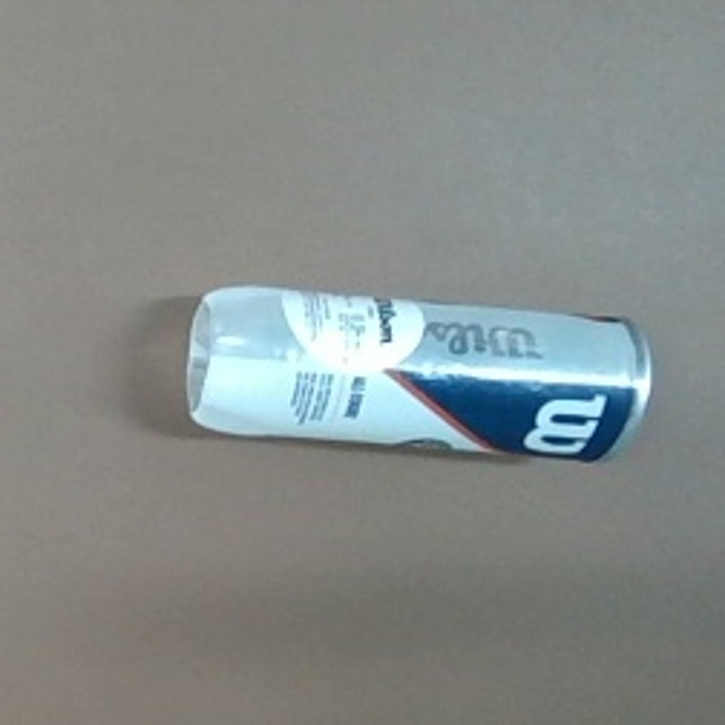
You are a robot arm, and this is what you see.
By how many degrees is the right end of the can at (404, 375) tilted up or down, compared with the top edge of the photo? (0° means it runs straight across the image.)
5 degrees down.
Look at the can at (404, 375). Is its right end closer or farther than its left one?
Farther.
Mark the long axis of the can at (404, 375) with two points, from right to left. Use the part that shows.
(648, 396) and (188, 356)
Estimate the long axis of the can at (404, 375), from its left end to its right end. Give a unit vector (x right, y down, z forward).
[0.95, 0.10, 0.30]
